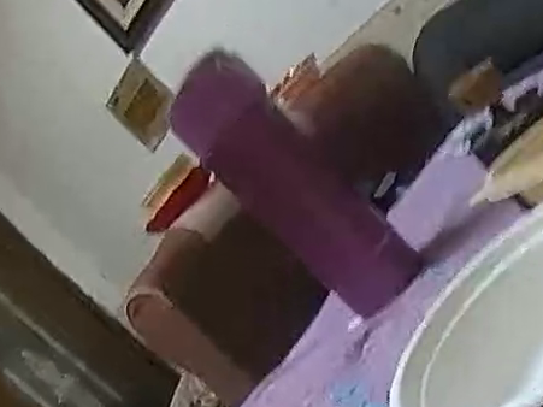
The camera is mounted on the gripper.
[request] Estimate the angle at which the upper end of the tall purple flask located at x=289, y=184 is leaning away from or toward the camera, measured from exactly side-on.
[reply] 5° toward.
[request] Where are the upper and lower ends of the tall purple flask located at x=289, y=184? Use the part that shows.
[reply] x=185, y=73 and x=396, y=295
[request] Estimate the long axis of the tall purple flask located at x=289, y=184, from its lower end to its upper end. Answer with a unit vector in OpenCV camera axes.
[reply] [-0.71, -0.70, -0.08]
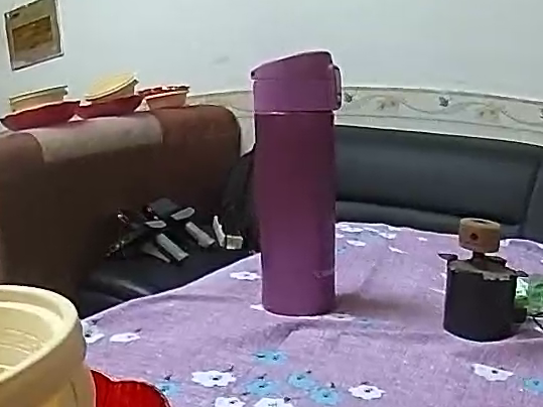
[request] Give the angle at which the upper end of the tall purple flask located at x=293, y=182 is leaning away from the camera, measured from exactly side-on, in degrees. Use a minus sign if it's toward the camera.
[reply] -9
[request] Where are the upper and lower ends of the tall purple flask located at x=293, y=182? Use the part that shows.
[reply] x=291, y=51 and x=294, y=315
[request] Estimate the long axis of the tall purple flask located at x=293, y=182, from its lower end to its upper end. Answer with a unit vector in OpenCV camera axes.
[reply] [-0.02, -0.98, -0.19]
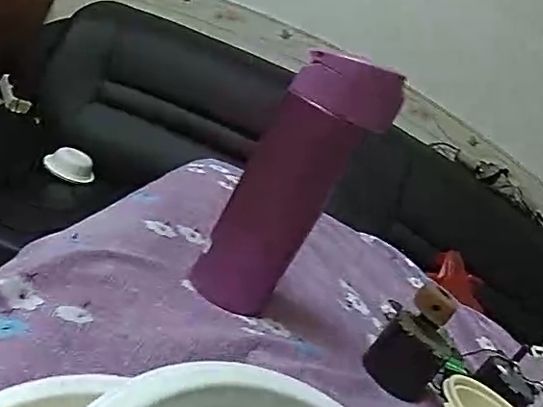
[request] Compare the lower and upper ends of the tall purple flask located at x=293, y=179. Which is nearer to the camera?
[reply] Upper.
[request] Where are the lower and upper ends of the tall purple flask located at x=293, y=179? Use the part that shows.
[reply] x=217, y=306 and x=369, y=56
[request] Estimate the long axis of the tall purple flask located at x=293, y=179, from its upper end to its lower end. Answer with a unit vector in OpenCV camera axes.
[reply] [-0.48, 0.83, 0.29]
